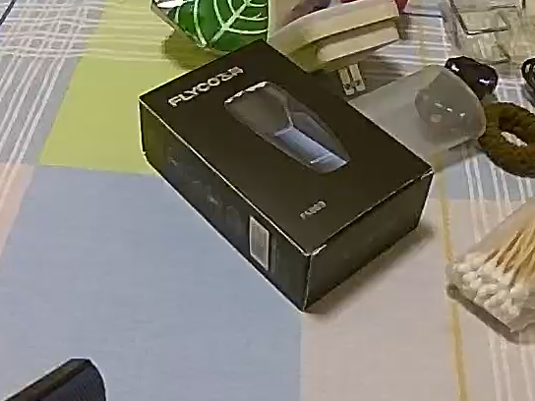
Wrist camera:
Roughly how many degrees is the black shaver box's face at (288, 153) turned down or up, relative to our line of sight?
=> 45 deg up
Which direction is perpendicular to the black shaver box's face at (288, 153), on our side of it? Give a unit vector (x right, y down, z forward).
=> (0.02, -0.66, -0.75)
